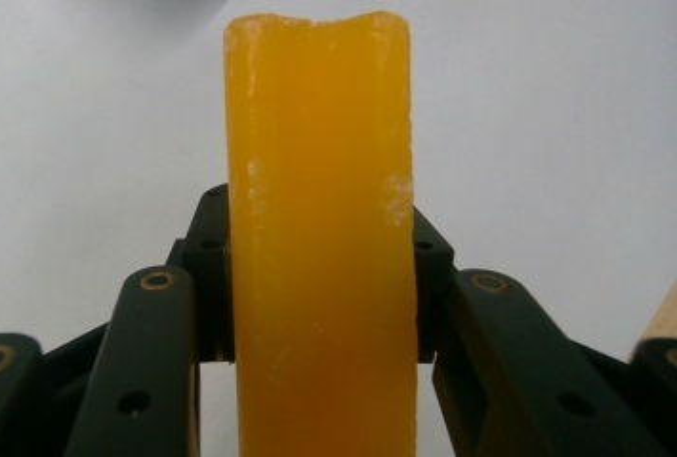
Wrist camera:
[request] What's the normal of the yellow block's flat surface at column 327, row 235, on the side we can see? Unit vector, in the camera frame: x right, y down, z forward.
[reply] x=0.19, y=0.05, z=-0.98
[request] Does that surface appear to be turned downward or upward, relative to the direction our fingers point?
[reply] Up.
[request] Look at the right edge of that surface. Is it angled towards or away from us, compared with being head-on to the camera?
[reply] Away.
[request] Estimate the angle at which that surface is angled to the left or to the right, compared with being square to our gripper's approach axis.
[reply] Right by 2°.
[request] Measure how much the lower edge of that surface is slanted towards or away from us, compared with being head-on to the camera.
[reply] Away by 4°.
